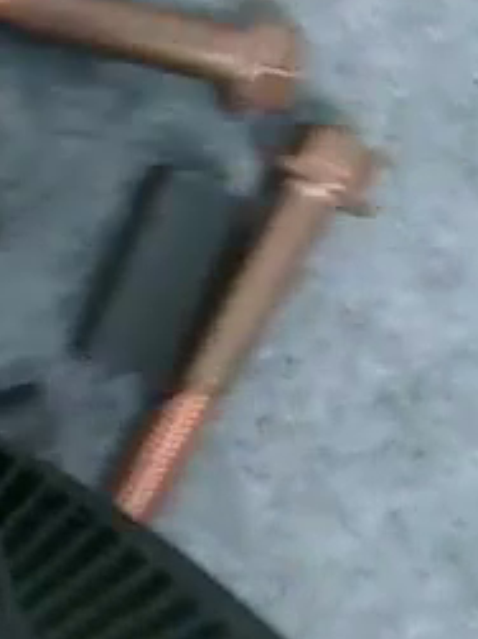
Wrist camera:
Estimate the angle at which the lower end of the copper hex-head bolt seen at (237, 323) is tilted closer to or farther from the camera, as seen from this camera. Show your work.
Ends: lower (124, 511); upper (353, 133)
Axis, upper to lower (right, down, forward): (-0.51, 0.86, 0.00)
Result: 0 degrees
